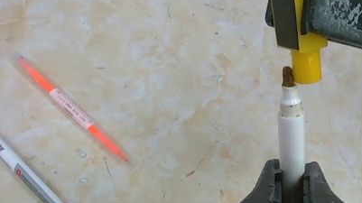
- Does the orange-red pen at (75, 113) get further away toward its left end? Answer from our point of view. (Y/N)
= Y
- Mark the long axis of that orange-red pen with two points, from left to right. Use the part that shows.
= (15, 57) and (127, 161)
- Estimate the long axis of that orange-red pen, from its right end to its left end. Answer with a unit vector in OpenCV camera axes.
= [-0.69, -0.67, 0.27]
